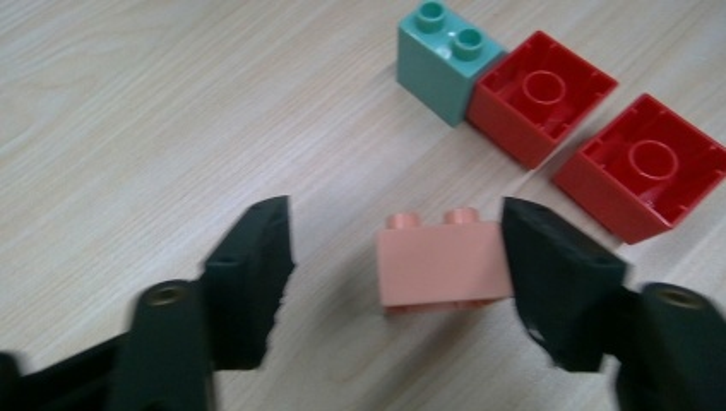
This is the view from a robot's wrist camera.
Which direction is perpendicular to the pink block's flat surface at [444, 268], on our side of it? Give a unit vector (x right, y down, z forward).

[0.05, -0.33, -0.94]

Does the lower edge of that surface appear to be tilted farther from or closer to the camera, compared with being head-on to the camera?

Closer

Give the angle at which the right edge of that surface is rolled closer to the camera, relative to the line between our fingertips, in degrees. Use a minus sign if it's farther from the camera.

-3

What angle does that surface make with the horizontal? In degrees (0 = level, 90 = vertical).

8 degrees

